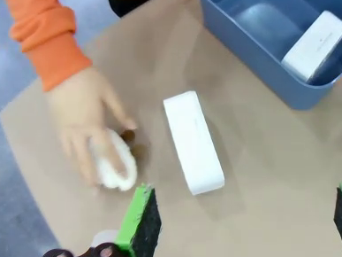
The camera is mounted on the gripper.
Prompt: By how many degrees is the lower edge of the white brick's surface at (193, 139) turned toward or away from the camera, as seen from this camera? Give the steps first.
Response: Normal (right, down, forward): x=-0.15, y=-0.33, z=-0.93
Result: 18° toward

